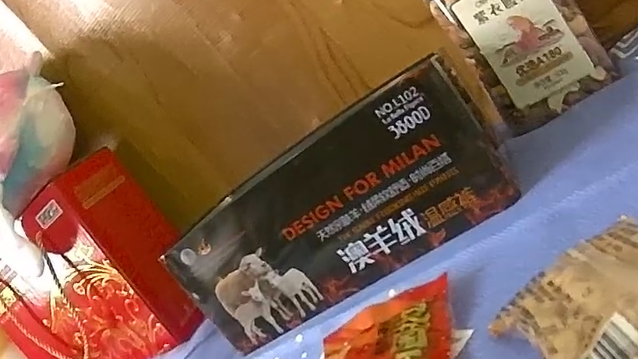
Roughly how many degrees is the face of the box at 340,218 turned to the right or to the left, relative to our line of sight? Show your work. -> Normal (right, down, forward): [-0.23, 0.29, -0.93]
Result: 12° to the left
